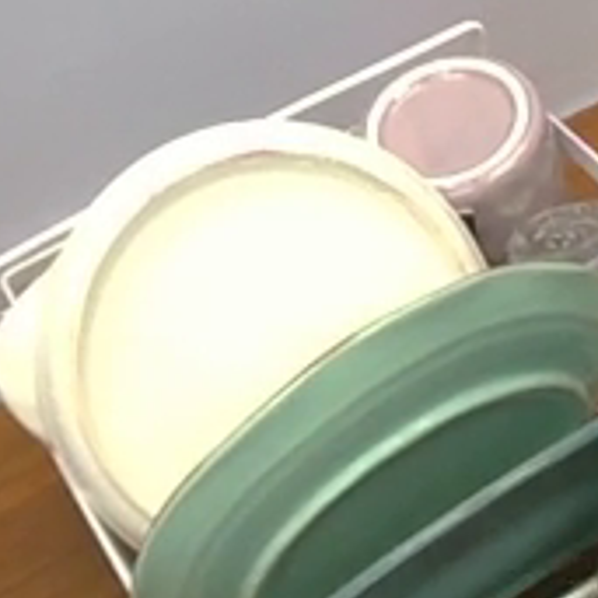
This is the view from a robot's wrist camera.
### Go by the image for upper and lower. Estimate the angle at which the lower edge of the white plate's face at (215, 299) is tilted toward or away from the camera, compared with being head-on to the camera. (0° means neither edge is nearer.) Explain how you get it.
Normal (right, down, forward): x=0.15, y=-0.04, z=-0.99
Result: toward the camera by 2 degrees

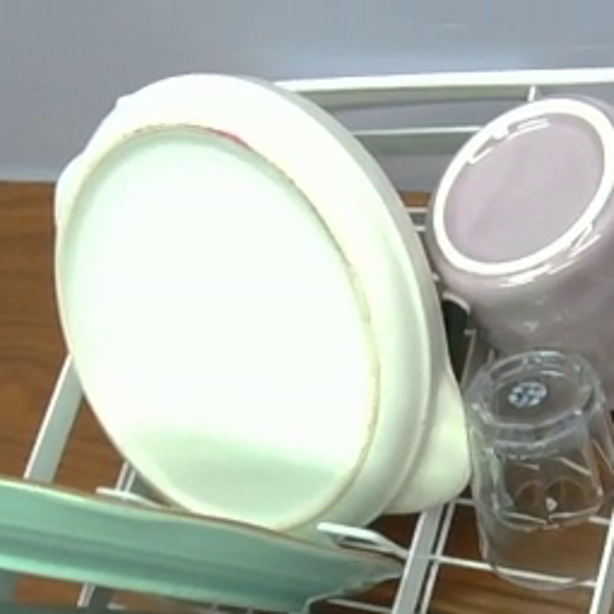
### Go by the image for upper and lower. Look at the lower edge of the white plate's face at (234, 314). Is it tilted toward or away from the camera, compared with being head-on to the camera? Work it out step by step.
Normal (right, down, forward): x=-0.59, y=0.20, z=-0.78
Result: away from the camera

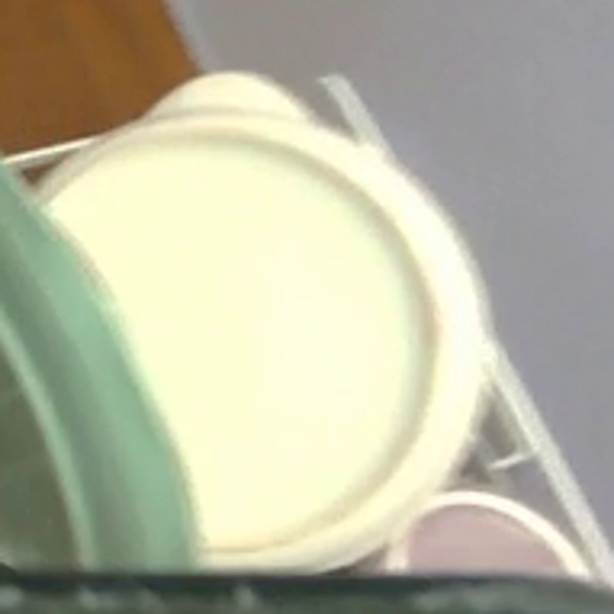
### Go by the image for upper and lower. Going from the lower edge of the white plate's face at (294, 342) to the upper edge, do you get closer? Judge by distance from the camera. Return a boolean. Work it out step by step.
Normal (right, down, forward): x=-0.06, y=-0.17, z=-0.98
Result: false

